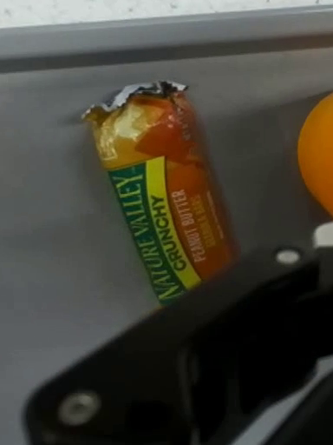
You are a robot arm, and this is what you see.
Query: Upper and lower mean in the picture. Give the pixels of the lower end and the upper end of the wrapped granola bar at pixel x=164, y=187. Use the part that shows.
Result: x=201, y=289 and x=128, y=86
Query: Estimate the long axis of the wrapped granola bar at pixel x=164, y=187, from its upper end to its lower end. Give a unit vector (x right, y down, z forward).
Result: (0.33, 0.91, 0.26)
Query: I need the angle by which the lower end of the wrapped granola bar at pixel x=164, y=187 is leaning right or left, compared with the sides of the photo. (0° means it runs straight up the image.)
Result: 20° right
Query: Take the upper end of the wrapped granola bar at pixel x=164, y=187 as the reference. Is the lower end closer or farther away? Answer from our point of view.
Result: farther away
